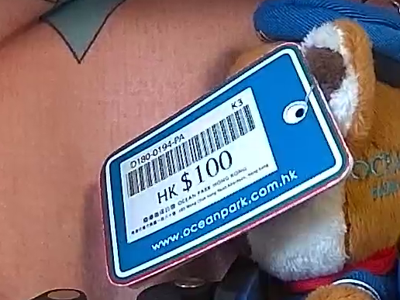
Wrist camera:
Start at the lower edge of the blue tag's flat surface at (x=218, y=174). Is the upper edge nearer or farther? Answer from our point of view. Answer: Farther.
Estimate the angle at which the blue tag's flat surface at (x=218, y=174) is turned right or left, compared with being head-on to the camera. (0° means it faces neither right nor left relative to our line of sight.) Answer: Left by 36 deg.
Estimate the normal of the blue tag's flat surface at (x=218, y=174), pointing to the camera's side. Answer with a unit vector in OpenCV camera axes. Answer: [-0.56, -0.39, -0.73]
